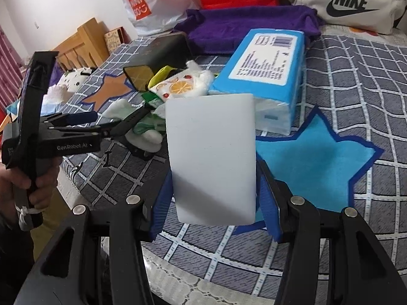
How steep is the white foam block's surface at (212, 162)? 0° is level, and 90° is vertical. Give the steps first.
Normal (right, down, forward): [-0.21, 0.14, -0.97]
Up: [-0.28, -0.52, -0.81]
Result: 40 degrees
